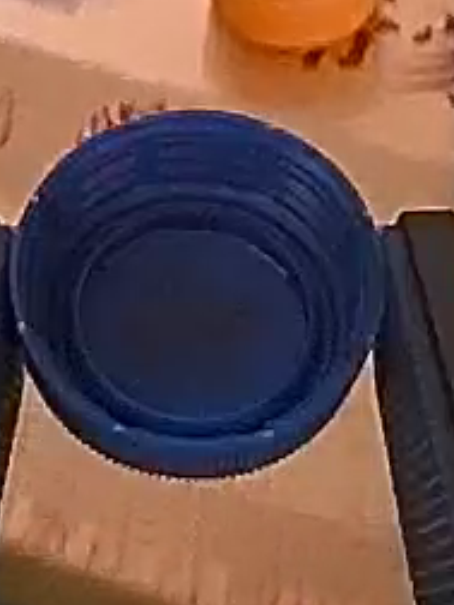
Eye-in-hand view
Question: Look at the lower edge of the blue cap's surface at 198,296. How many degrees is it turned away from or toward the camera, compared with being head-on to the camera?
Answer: 8 degrees toward the camera

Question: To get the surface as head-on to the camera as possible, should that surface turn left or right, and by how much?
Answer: Turn it 8 degrees right

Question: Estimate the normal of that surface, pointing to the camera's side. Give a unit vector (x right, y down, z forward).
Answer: x=-0.12, y=-0.13, z=-0.98

